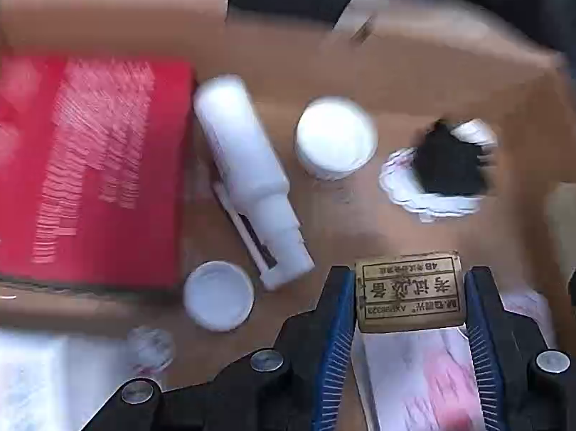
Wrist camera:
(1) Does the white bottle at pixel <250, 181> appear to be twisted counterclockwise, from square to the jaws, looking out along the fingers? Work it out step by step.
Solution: Ends: upper <213, 78>; lower <292, 281>
Axis, lower to upper (right, down, forward): x=-0.39, y=-0.92, z=0.06
Fingers: x=0.25, y=-0.37, z=0.90
Result: yes
